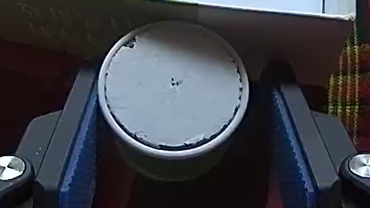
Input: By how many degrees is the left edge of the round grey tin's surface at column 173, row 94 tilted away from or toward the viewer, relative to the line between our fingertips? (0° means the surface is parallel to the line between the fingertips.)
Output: toward the viewer by 2°
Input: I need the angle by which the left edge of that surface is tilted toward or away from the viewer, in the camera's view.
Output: toward the viewer by 1°
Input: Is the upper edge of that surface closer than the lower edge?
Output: no
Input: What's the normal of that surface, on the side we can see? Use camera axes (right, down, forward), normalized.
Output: (0.04, -0.42, -0.91)
